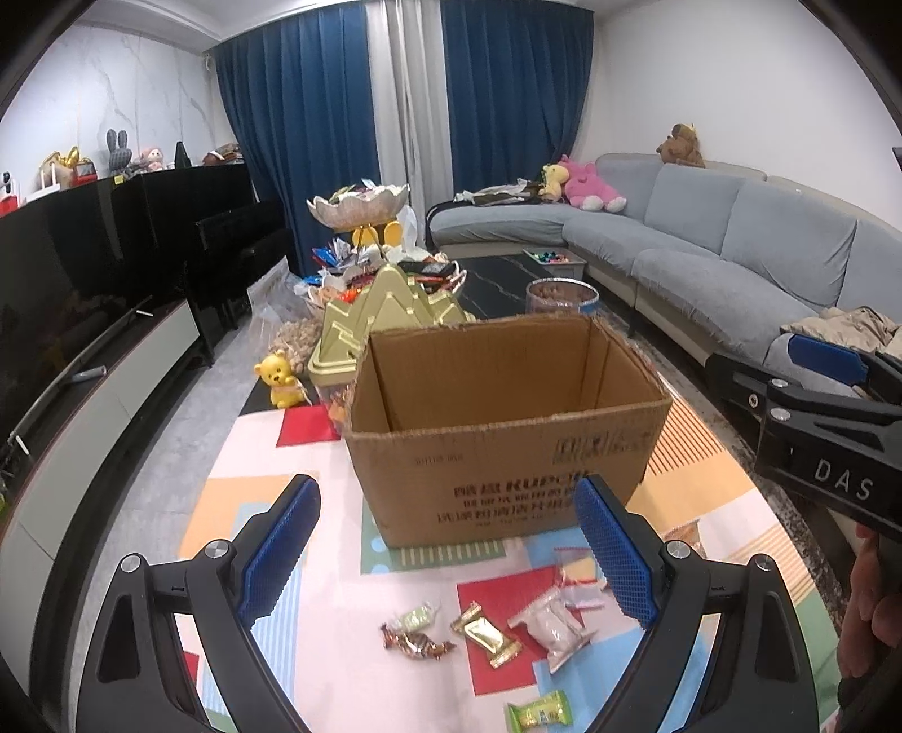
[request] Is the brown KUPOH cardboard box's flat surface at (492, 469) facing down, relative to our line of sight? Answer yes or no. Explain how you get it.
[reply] Normal (right, down, forward): [0.07, 0.55, -0.83]
Result: yes
